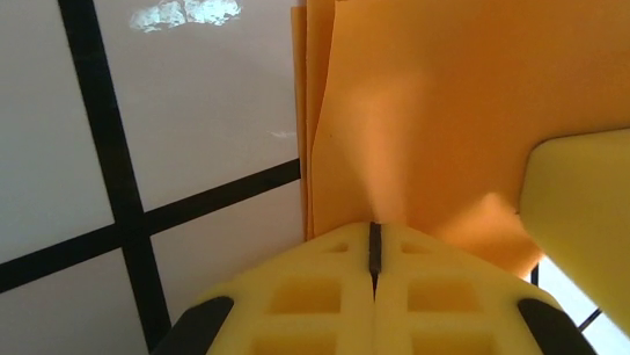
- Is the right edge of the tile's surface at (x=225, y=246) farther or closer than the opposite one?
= farther
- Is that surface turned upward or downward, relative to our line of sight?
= downward
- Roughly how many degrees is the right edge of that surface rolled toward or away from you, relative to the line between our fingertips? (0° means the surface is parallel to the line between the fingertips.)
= 36° away from me
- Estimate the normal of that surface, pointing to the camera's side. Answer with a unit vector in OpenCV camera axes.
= (0.50, 0.33, -0.80)
